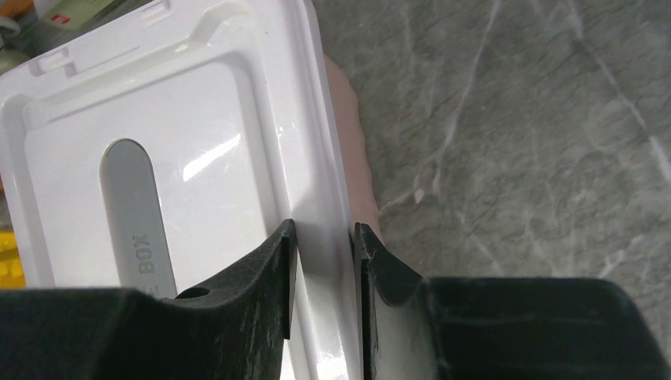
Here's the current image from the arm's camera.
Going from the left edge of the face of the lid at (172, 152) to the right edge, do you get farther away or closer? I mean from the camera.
closer
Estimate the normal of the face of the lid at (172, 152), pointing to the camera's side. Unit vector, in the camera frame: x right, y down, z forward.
x=-0.35, y=0.08, z=-0.93
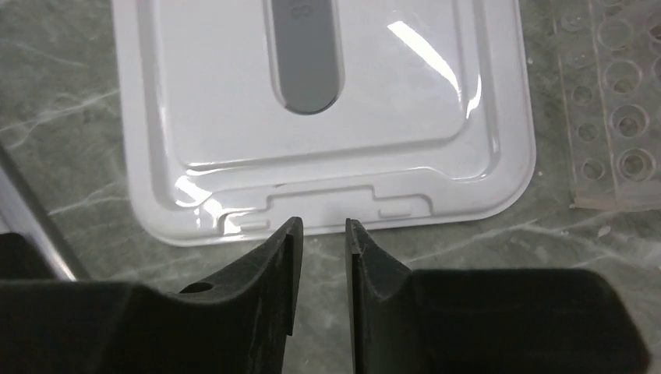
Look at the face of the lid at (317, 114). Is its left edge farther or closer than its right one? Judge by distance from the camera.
farther
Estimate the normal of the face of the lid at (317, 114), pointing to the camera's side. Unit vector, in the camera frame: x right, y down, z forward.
x=-0.12, y=0.02, z=-0.99
